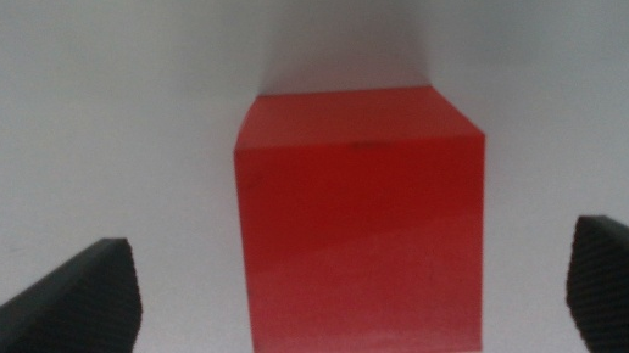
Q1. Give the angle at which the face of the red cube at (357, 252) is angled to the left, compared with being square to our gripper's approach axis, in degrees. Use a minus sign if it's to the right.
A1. -3

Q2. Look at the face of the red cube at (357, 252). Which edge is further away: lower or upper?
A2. lower

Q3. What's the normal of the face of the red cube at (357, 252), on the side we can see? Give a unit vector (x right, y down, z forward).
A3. x=0.02, y=0.33, z=-0.94

